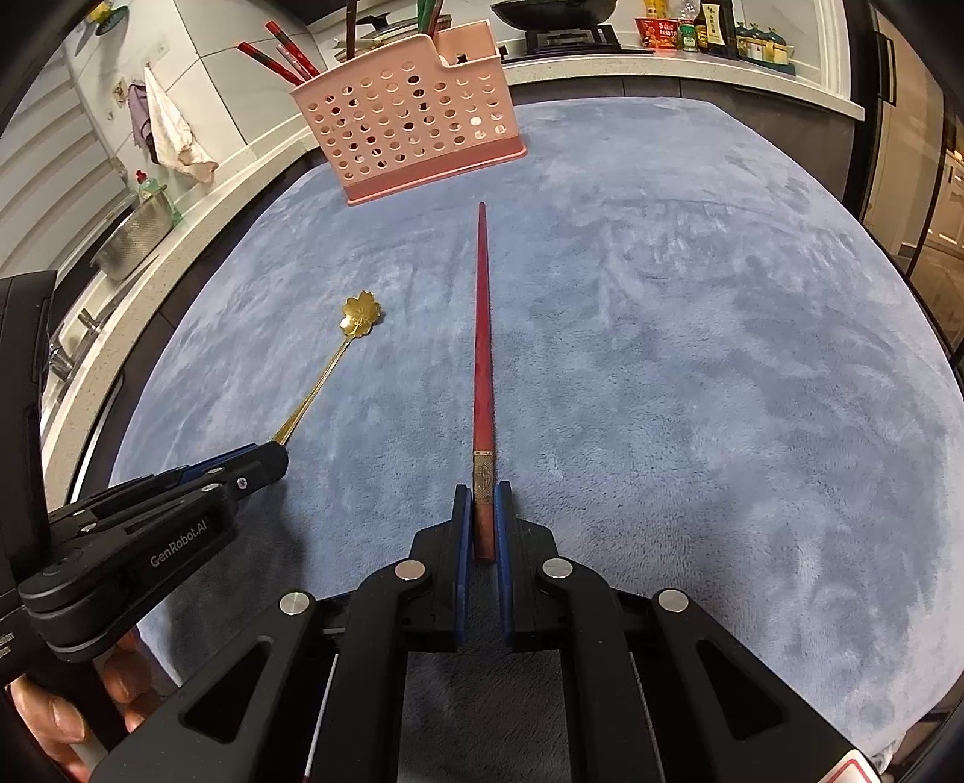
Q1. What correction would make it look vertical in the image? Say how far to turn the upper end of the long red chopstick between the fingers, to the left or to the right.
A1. 0 deg

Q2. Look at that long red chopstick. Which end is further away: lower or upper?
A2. the upper end

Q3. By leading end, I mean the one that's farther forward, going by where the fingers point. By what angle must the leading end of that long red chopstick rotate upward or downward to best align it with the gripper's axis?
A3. turn it 41 deg downward

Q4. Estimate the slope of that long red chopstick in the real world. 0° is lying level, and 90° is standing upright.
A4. 1 deg

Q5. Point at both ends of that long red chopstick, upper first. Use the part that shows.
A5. (482, 203) and (484, 562)

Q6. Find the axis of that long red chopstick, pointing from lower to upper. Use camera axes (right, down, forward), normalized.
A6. x=0.00, y=-0.81, z=0.59

